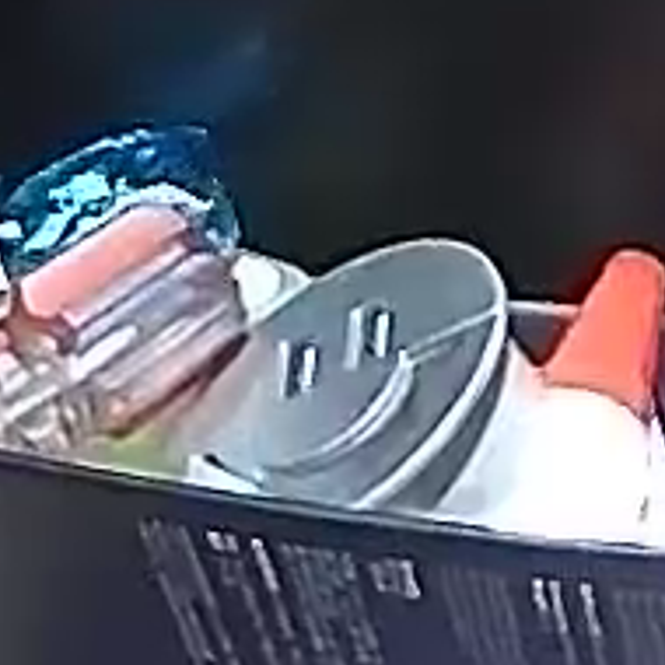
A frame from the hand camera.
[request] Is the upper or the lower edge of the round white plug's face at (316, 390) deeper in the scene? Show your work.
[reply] Normal (right, down, forward): [-0.56, -0.65, -0.51]
Result: Upper.
